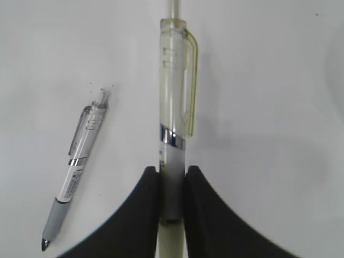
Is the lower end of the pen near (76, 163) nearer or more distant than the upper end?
more distant
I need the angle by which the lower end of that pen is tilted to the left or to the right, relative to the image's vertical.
19° left
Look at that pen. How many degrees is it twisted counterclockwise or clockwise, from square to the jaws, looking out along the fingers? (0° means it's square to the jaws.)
22° CW
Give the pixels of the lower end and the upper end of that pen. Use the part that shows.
(45, 251) and (101, 88)
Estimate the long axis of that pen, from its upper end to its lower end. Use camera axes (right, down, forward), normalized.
(-0.38, 0.88, 0.27)
